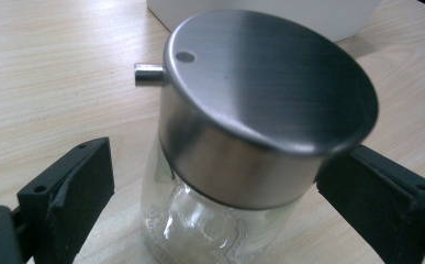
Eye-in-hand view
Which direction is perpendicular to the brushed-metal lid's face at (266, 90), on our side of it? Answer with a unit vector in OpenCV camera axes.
[0.18, -0.60, -0.78]
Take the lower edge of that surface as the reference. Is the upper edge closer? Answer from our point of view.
No.
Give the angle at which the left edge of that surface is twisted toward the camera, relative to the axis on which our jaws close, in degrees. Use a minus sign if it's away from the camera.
7
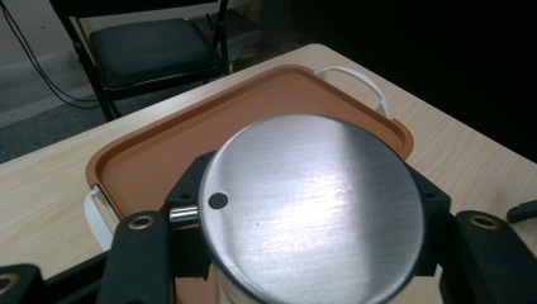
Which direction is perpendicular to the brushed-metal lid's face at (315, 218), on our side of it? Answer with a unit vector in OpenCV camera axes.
[0.00, -0.65, -0.76]
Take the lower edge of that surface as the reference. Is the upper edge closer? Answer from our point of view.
No.
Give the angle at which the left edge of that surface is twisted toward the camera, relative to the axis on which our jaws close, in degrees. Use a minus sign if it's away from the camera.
0
